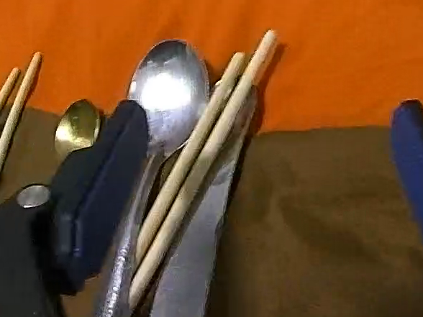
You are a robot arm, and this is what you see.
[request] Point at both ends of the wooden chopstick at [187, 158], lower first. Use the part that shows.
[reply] [131, 261] and [243, 53]
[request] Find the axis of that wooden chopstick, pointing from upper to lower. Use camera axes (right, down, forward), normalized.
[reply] [-0.42, 0.84, -0.33]
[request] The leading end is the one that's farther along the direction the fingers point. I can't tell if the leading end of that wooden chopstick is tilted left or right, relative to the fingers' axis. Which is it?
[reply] right
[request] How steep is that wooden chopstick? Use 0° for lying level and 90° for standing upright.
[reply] 1°
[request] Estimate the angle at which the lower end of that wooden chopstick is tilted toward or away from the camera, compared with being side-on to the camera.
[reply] 19° toward
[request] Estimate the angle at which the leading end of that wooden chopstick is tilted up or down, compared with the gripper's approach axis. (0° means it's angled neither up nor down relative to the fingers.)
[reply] 30° up
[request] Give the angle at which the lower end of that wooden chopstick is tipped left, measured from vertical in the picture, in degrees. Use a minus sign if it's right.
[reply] 28
